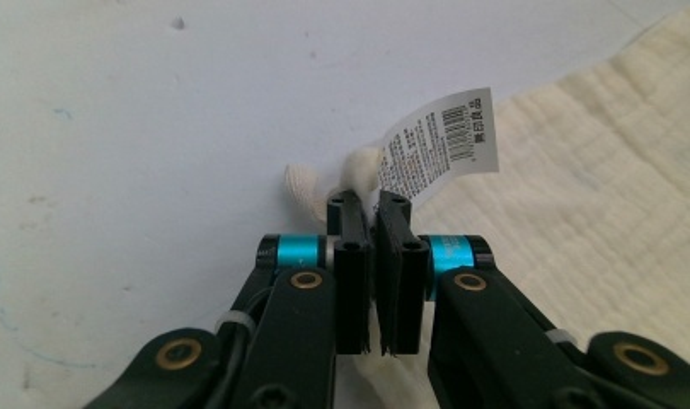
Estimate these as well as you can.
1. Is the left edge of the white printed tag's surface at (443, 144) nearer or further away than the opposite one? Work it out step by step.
Normal (right, down, forward): [0.15, 0.01, -0.99]
Result: Nearer
